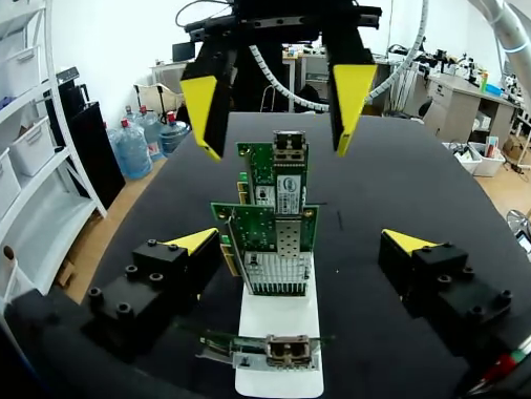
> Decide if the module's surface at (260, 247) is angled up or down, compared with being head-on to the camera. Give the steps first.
Normal (right, down, forward): x=-0.09, y=0.63, z=-0.77
Result: down
